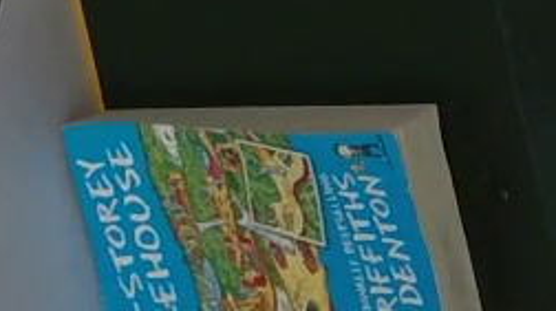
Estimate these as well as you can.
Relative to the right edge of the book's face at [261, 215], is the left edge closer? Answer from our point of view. no
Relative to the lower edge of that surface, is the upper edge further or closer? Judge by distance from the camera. closer
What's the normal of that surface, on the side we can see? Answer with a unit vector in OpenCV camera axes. x=-0.62, y=0.40, z=-0.67
